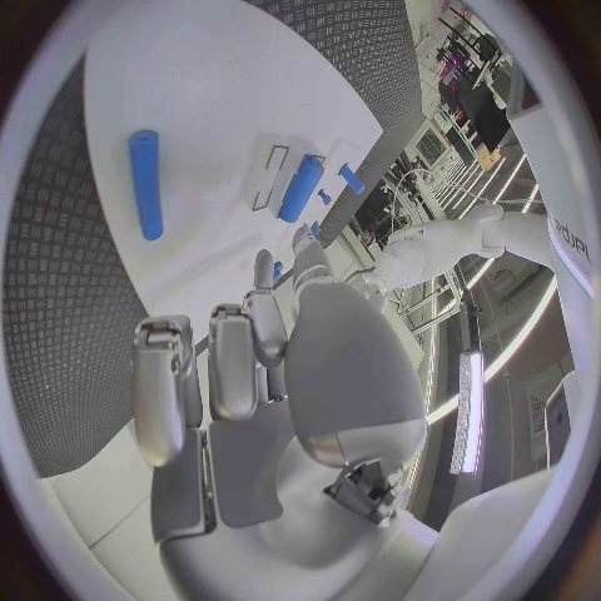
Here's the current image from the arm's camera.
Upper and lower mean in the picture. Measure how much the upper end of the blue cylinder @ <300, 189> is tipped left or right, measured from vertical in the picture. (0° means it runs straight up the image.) right by 29 deg
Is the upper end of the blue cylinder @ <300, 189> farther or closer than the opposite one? closer
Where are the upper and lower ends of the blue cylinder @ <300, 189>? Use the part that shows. <317, 159> and <284, 220>
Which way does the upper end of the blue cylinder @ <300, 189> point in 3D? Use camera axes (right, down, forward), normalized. [0.50, -0.40, -0.77]
